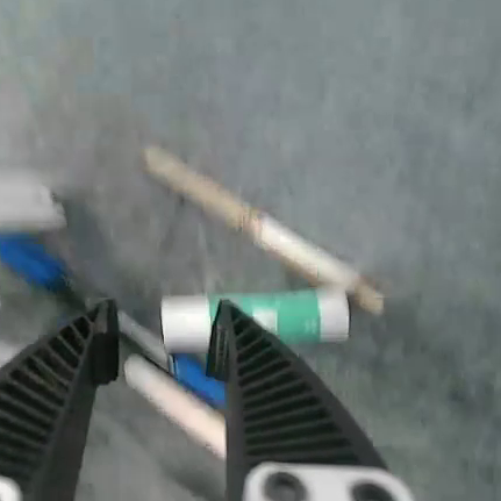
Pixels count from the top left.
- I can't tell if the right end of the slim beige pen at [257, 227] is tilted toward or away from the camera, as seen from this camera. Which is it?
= Toward.
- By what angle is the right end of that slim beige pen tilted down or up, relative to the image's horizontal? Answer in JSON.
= {"direction": "down", "degrees": 32}
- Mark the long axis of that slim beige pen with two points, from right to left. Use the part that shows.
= [385, 307] and [141, 154]
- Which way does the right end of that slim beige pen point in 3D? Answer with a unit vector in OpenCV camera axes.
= (0.81, 0.53, -0.25)
